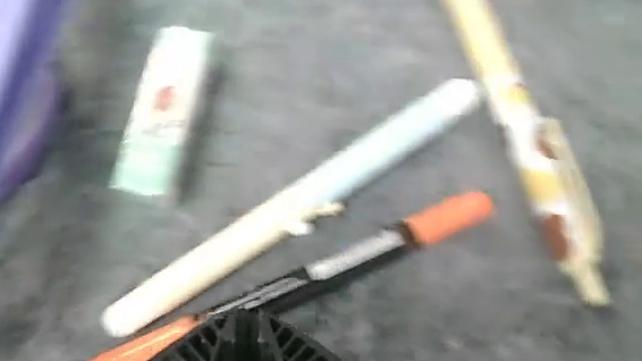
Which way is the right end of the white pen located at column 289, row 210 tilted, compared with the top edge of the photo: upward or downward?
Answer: upward
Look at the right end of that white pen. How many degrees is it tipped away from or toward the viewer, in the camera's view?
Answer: 7° away from the viewer
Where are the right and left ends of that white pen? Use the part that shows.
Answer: column 478, row 83 and column 106, row 332
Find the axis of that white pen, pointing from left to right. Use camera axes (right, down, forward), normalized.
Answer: (0.82, -0.54, 0.19)
